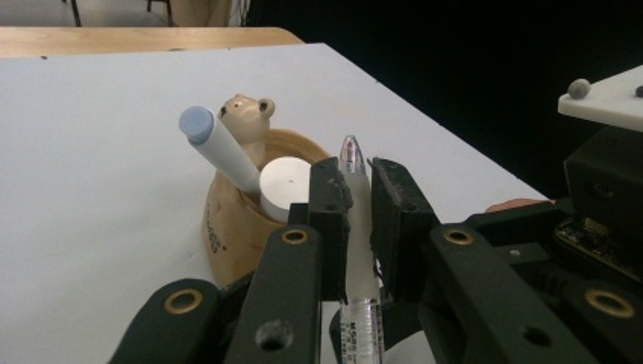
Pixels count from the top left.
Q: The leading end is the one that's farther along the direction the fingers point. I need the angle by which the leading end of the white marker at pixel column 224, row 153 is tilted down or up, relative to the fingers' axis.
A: Down by 38 degrees.
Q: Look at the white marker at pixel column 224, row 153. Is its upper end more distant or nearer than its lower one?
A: Nearer.
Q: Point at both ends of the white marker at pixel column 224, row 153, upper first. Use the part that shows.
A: column 185, row 110 and column 260, row 193
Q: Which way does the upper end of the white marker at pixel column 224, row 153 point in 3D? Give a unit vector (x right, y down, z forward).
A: (-0.12, -0.35, -0.93)
